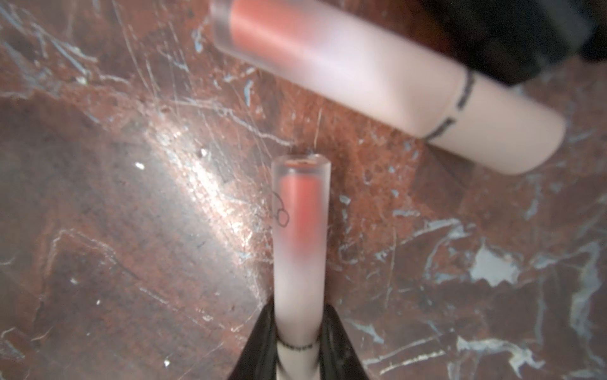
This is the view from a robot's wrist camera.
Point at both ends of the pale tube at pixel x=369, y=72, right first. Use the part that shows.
x=555, y=150 and x=211, y=6
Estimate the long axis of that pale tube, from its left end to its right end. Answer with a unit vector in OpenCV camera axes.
x=0.93, y=0.36, z=0.04
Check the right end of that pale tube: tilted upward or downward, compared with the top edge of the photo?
down
